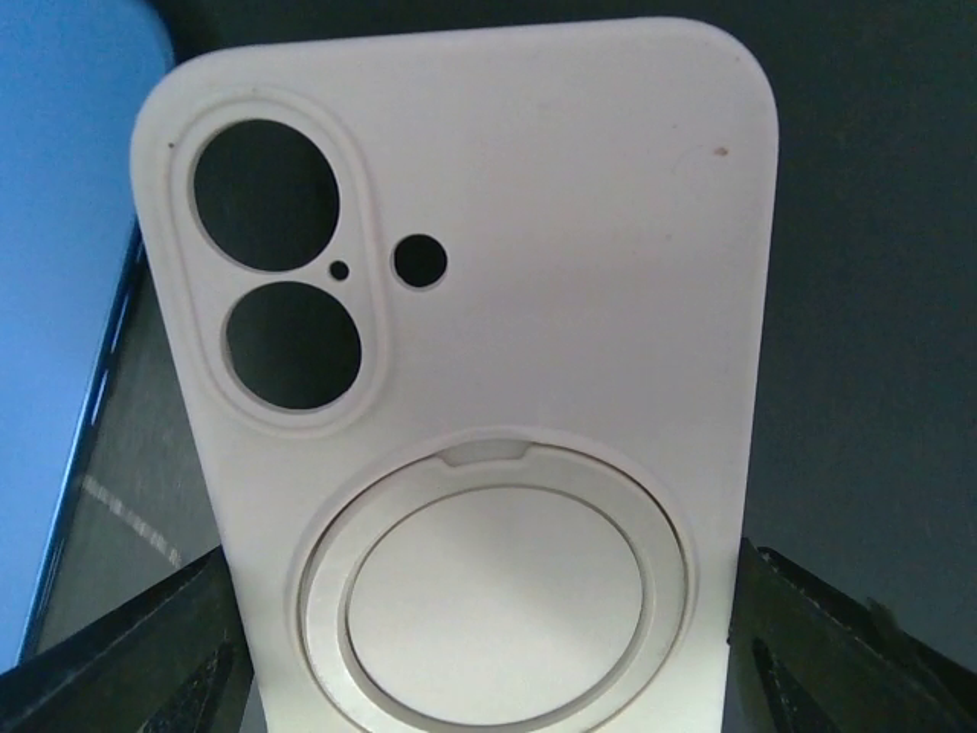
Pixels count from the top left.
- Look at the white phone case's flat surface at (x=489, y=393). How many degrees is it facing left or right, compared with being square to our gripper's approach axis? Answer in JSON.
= {"direction": "right", "degrees": 6}
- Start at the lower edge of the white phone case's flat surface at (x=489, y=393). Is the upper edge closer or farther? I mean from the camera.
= Closer
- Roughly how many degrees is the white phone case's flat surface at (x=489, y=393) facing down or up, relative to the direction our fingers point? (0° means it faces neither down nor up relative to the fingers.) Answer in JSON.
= {"direction": "up", "degrees": 9}
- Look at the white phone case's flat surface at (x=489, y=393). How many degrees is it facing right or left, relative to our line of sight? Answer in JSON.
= {"direction": "right", "degrees": 5}
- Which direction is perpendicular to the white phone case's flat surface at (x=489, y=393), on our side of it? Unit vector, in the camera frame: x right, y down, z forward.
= (0.08, 0.28, -0.96)
